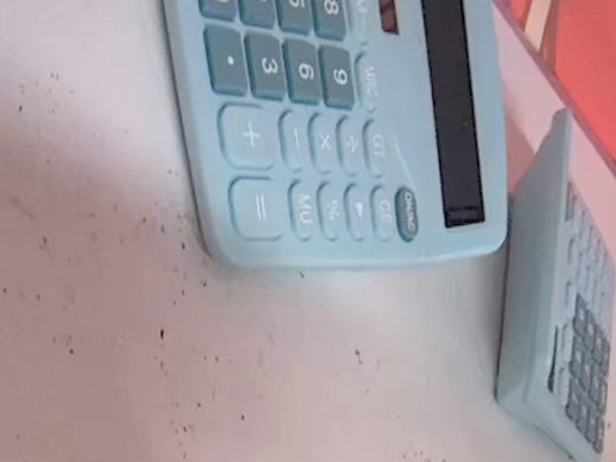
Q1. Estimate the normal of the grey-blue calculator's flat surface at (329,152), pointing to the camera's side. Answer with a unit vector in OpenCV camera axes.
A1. (0.64, -0.32, -0.70)

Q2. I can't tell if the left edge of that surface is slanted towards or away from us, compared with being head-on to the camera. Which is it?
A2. towards

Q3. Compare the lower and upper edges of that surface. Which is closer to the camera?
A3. lower

